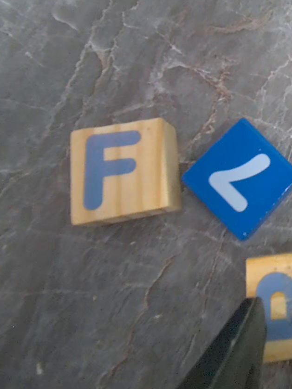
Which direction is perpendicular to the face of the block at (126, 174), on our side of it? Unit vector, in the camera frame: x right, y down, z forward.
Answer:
(-0.40, -0.12, -0.91)
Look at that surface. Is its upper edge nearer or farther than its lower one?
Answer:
Farther
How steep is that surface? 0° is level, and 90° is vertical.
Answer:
1 deg
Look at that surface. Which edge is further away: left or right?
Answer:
Left
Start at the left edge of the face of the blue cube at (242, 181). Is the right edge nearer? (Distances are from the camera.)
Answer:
Yes
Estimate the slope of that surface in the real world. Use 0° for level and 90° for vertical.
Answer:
0 deg
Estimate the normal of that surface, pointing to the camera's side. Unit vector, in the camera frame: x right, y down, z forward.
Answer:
(-0.39, -0.13, -0.91)
